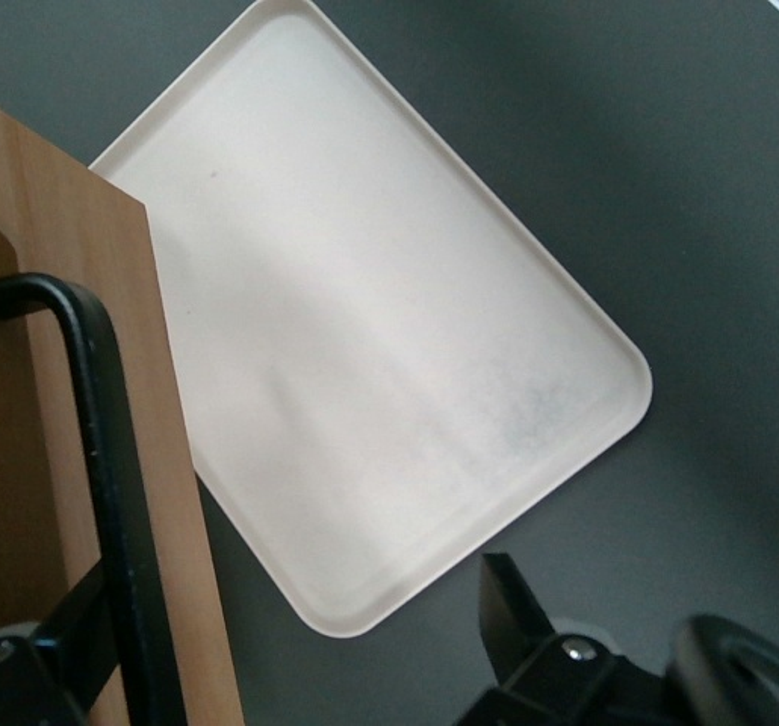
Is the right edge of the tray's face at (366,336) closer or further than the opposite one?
closer
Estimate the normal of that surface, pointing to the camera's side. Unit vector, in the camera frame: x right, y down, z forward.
x=-0.14, y=-0.05, z=-0.99
